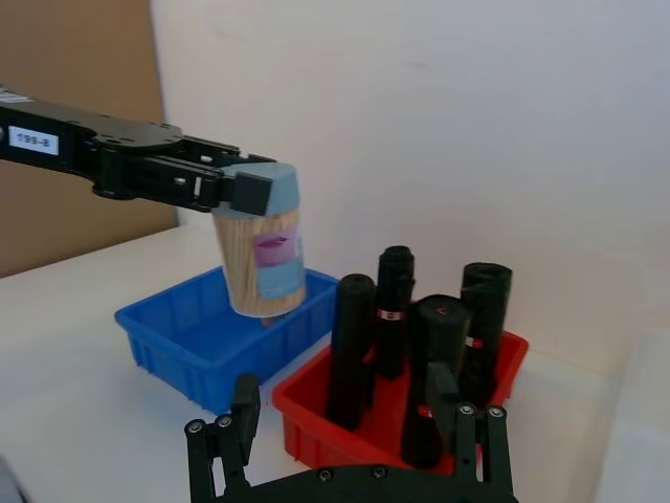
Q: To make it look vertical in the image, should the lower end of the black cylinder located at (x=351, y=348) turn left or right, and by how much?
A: turn it right by 4 degrees
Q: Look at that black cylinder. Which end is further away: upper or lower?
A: lower
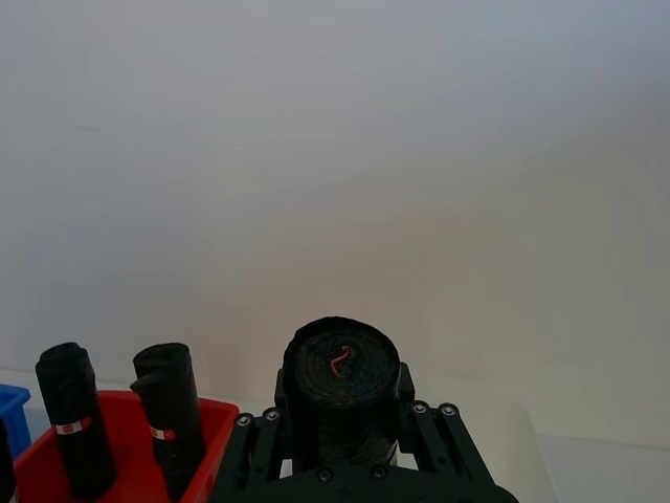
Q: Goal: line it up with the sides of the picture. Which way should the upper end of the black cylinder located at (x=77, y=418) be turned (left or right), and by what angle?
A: turn it right by 15 degrees
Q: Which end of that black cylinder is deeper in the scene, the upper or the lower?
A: lower
